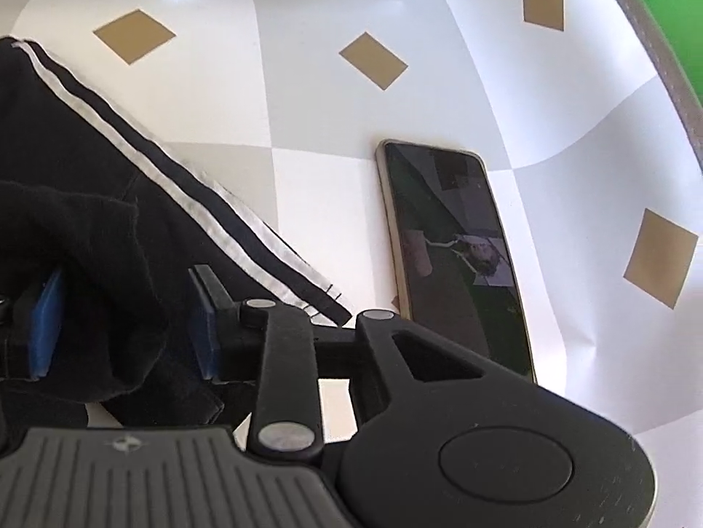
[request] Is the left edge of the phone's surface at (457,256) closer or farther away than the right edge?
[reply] Closer.
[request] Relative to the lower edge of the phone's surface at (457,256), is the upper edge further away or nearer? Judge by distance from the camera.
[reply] Further away.
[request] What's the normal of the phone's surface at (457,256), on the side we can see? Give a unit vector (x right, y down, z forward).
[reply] [0.32, -0.50, -0.80]
